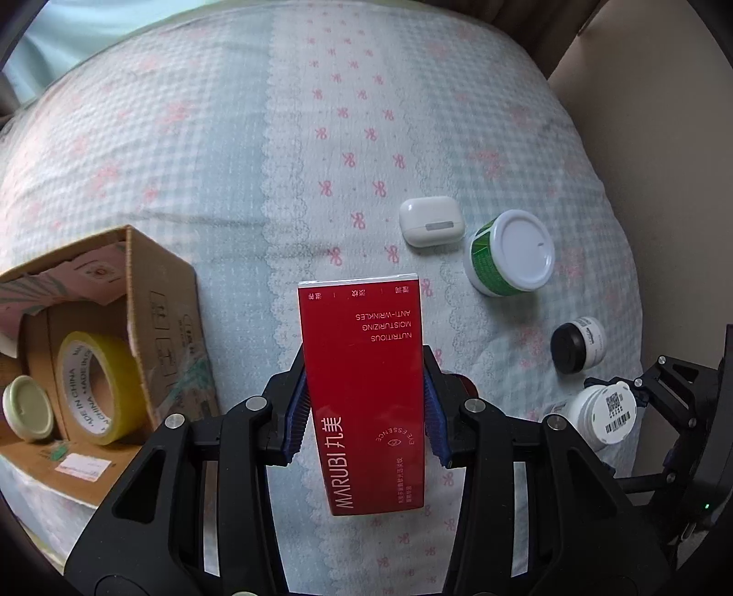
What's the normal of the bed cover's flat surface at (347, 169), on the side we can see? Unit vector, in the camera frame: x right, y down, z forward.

x=0.17, y=-0.11, z=-0.98

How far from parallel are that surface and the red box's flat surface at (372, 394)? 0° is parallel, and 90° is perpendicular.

9 deg.

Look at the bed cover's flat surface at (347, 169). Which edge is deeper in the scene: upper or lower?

Upper.

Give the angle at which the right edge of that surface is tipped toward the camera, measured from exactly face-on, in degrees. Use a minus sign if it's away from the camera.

-7

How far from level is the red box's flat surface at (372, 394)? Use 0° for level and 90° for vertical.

10 deg.

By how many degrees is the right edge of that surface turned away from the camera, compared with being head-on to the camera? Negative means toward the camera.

4

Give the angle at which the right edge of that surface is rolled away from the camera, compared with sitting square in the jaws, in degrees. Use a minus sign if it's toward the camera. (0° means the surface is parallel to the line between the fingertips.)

2

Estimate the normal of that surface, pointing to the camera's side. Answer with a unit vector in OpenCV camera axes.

x=0.05, y=0.01, z=-1.00

